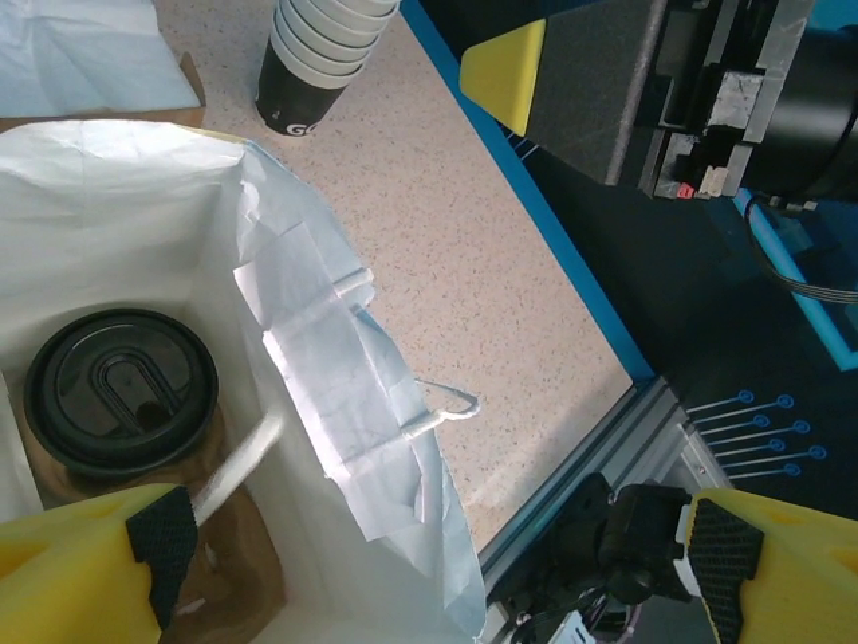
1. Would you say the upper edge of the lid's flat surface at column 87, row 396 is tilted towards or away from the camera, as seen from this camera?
Away from the camera.
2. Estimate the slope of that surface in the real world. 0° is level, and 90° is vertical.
4 deg.
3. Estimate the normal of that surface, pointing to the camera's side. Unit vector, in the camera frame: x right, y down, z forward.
x=0.46, y=-0.38, z=-0.80
